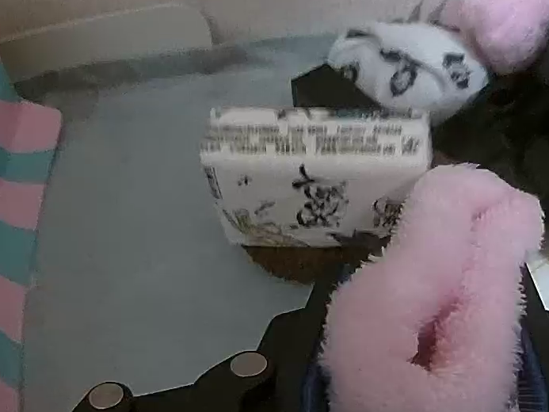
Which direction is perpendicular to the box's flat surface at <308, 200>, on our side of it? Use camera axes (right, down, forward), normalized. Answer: x=-0.15, y=0.74, z=-0.65
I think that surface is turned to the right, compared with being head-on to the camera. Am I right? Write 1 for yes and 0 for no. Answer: 0
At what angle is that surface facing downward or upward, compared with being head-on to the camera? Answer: Down by 48 degrees
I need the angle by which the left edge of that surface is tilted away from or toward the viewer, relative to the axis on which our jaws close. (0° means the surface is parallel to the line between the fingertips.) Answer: Toward by 4 degrees
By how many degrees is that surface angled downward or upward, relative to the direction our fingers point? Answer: Down by 26 degrees
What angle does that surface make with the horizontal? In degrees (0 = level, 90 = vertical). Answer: 81 degrees
